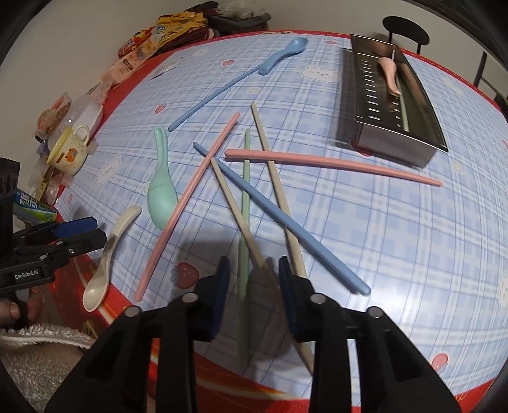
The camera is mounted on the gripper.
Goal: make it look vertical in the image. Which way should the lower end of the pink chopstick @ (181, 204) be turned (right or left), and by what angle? Turn it 29° right
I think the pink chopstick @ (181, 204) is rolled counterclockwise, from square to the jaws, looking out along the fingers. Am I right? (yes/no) No
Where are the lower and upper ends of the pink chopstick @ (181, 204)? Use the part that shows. (136, 301) and (239, 112)
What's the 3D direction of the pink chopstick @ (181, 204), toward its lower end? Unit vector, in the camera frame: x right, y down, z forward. [-0.42, 0.87, -0.26]
